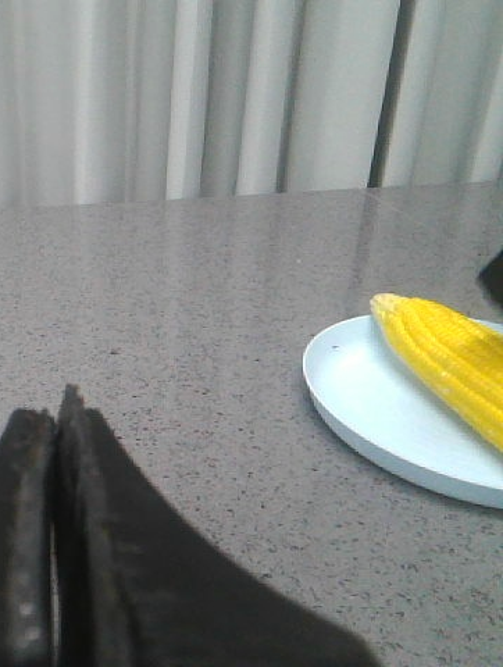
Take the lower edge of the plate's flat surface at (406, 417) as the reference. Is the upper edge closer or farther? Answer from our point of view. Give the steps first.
Normal (right, down, forward): x=0.12, y=-0.87, z=-0.48
Result: Farther.
